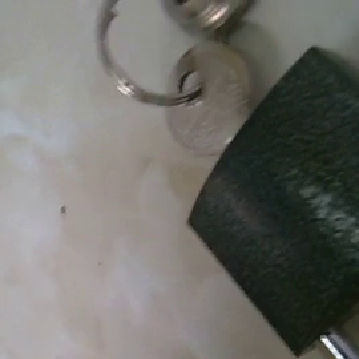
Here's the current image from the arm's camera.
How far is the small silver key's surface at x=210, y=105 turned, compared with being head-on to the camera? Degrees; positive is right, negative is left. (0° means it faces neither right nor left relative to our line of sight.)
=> -36
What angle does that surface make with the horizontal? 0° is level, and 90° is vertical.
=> 4°
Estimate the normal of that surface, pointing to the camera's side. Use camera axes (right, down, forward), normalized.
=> [-0.64, 0.07, -0.77]
